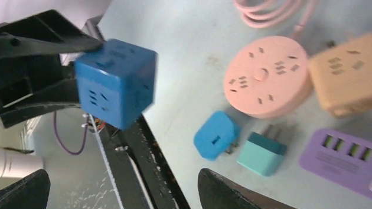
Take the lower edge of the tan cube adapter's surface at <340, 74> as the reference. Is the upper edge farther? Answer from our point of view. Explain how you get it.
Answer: Normal (right, down, forward): x=-0.58, y=-0.26, z=-0.77
Result: yes
